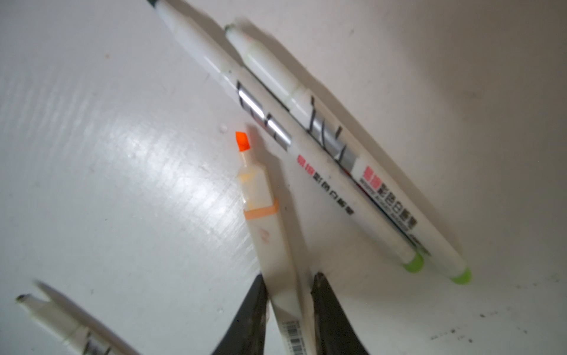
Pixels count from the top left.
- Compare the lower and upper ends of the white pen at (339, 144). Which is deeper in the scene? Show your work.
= Ends: lower (467, 282); upper (228, 23)
Axis, upper to lower (right, down, forward): [0.73, 0.68, 0.13]
Result: lower
